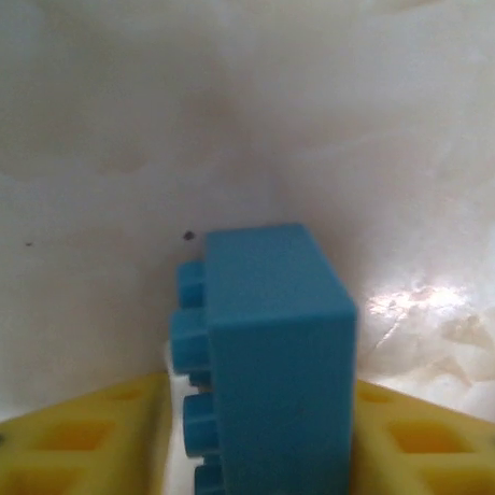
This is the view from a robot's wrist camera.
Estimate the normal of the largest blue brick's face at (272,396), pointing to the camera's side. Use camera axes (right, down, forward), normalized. (0.11, 0.40, -0.91)
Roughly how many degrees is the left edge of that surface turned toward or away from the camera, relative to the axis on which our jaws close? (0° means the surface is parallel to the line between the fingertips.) toward by 7 degrees
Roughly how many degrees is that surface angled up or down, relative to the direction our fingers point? up by 4 degrees
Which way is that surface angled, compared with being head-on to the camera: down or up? down
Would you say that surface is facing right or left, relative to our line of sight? right
